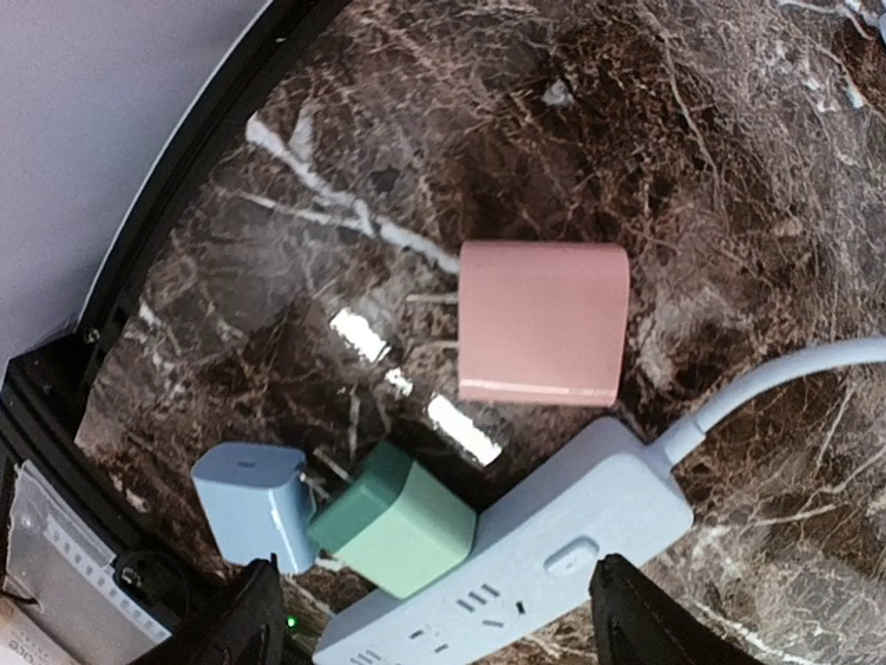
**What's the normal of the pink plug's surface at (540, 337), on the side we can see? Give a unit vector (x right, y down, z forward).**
[-0.13, 0.31, -0.94]

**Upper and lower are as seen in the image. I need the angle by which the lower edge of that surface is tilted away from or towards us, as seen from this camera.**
19° away

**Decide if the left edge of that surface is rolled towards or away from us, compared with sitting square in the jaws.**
Away

